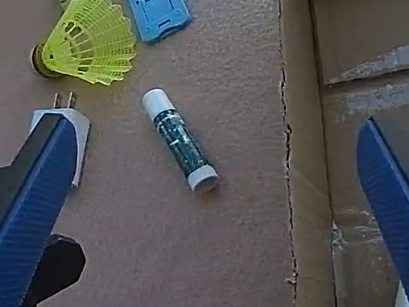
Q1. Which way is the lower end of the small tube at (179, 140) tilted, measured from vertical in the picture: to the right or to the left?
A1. to the right

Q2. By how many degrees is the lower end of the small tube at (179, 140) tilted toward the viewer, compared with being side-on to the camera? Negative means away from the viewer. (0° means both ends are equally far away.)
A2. 33

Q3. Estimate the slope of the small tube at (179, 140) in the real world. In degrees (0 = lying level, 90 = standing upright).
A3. 1°

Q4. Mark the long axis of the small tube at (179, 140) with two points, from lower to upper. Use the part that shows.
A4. (210, 189) and (149, 90)

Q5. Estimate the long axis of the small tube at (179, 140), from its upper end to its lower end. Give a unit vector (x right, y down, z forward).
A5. [0.47, 0.73, -0.50]

